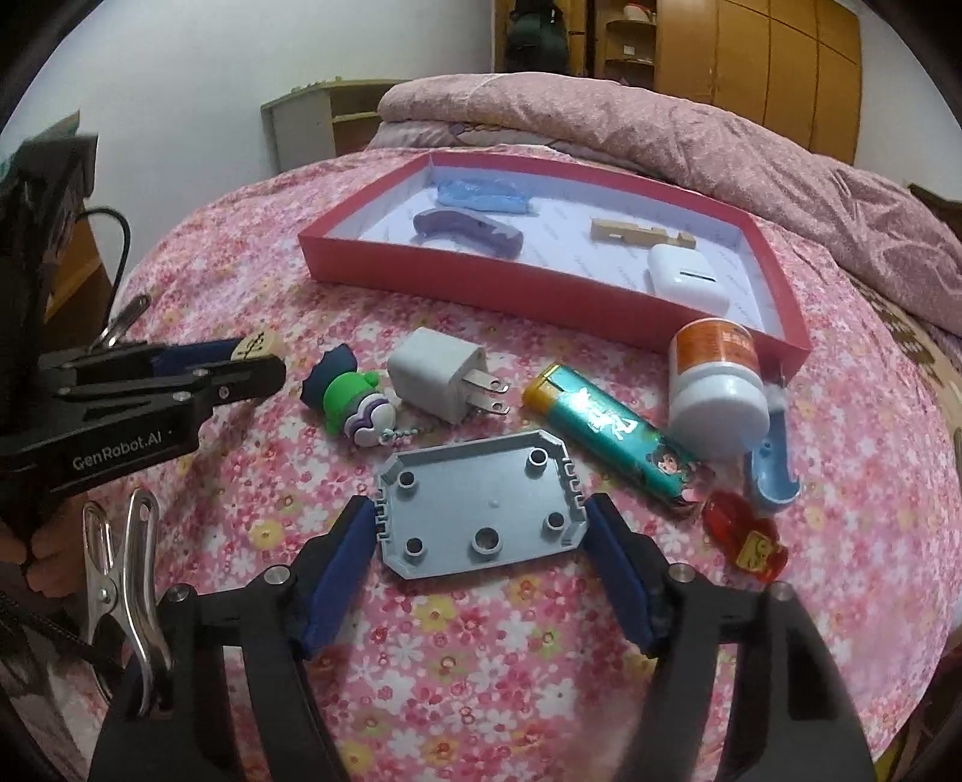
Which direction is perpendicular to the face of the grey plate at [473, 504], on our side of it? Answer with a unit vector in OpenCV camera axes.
(-0.05, -0.61, -0.79)
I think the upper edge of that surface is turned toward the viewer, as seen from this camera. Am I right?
No
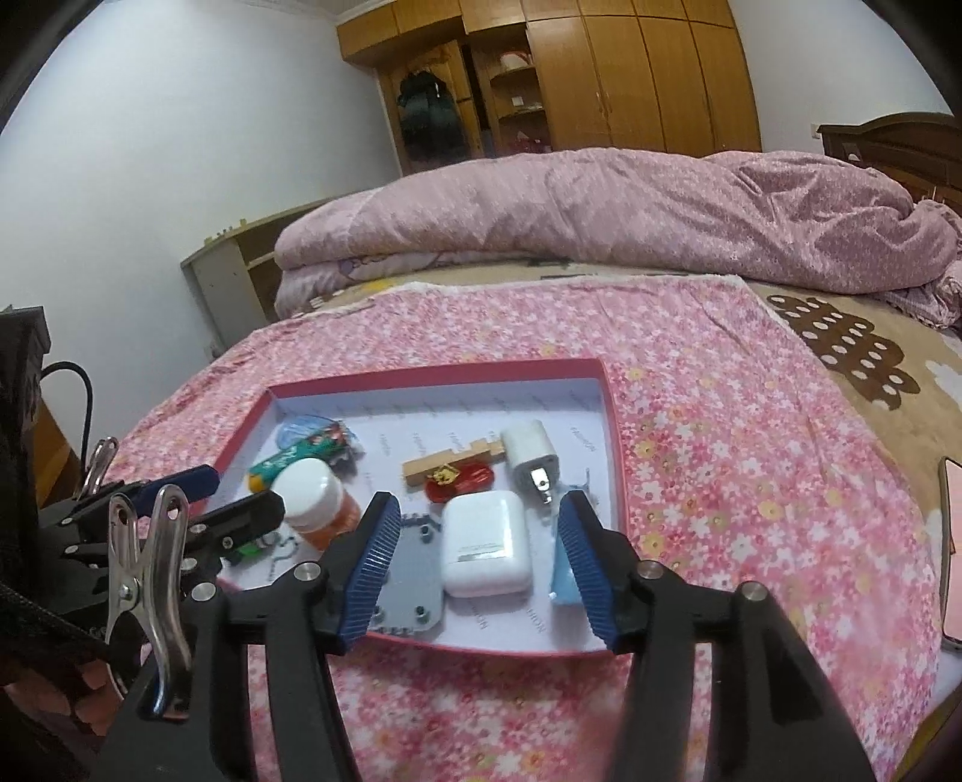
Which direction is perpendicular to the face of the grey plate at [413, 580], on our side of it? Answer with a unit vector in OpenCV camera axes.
(-0.21, -0.74, -0.64)
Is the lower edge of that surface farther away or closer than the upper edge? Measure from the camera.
Closer
